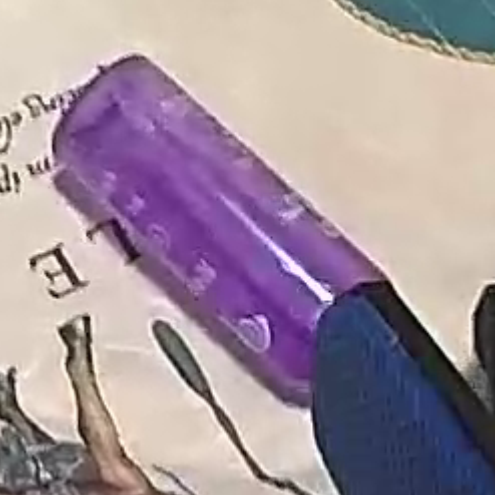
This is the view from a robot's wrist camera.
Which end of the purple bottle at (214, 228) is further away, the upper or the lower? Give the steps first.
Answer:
Ends: upper (83, 87); lower (344, 368)
Axis, lower to upper (right, down, forward): (-0.67, -0.71, 0.22)
Result: Upper
